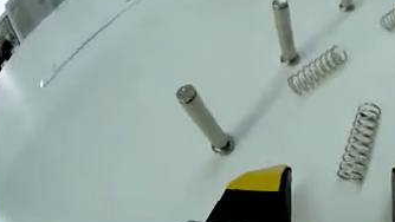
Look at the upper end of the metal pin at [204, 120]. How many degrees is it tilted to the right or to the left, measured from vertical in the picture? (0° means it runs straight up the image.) 36 degrees left.
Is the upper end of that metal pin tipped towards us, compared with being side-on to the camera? Yes.
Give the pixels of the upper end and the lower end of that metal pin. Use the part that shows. [181, 86] and [229, 152]
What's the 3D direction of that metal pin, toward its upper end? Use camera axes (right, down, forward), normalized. [-0.41, -0.56, -0.71]
